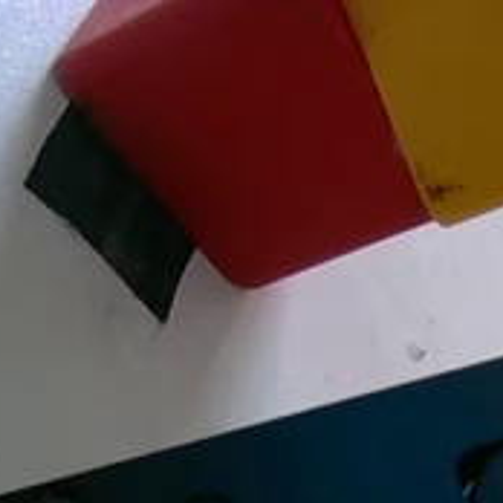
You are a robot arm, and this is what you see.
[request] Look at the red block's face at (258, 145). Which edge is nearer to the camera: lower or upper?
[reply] upper
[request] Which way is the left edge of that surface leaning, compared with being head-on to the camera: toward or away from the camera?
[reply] away
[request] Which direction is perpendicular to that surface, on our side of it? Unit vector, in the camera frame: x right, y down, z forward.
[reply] [-0.30, 0.61, -0.73]
